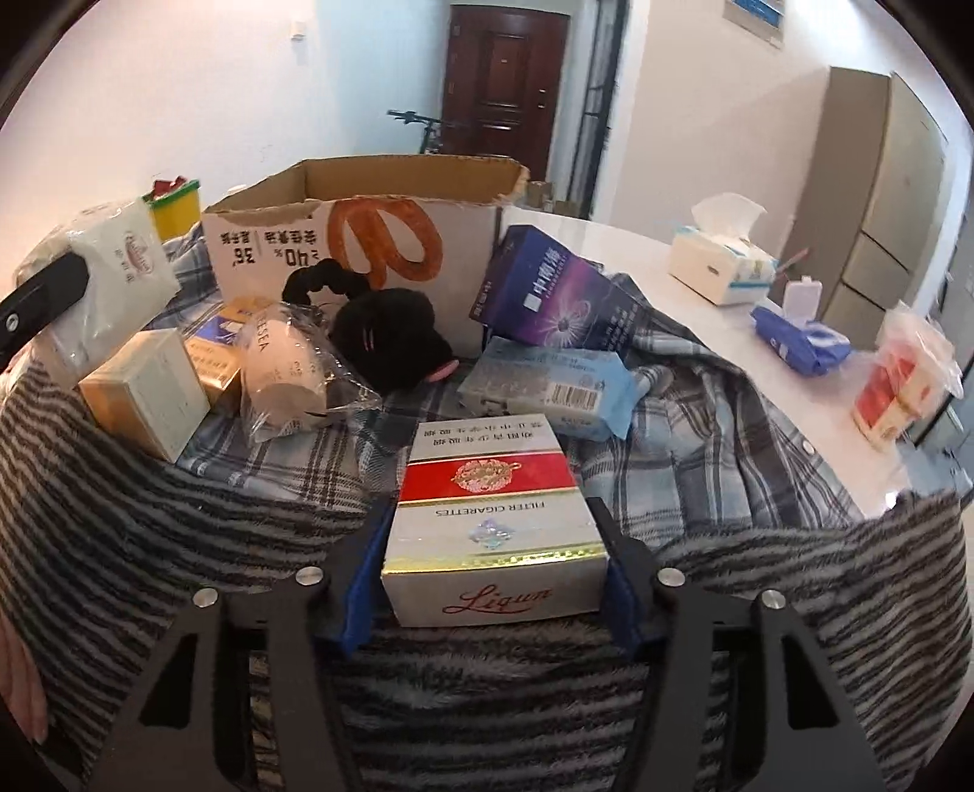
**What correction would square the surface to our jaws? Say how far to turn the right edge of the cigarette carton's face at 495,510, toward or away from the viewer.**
Turn it 4 deg away from the viewer.

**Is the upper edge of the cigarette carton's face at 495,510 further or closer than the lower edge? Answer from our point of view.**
Further.

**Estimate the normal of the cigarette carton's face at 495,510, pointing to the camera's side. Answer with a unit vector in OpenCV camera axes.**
(-0.06, -0.90, -0.42)

